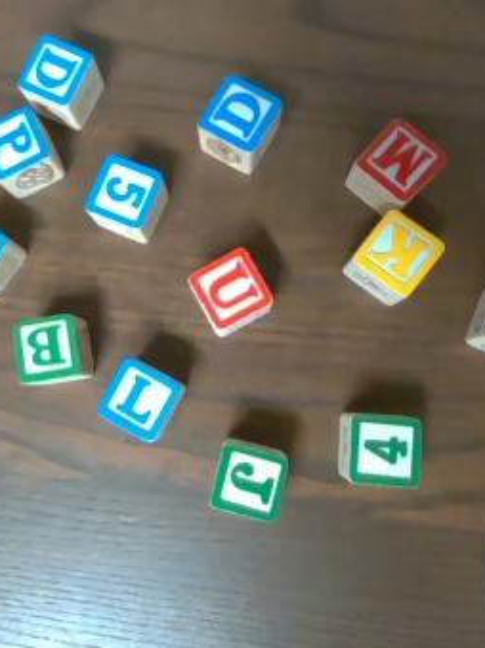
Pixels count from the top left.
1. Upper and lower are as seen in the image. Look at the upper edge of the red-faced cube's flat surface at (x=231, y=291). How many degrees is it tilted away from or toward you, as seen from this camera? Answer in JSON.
{"direction": "away", "degrees": 7}
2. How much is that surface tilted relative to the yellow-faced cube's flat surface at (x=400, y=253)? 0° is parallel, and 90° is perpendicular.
1°.
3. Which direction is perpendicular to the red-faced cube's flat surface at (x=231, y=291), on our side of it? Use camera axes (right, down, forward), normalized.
x=-0.01, y=-0.07, z=-1.00
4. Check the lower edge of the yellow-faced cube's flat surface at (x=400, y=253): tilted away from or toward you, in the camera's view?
Toward.
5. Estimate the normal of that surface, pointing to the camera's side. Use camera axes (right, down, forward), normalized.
x=-0.01, y=-0.10, z=-1.00
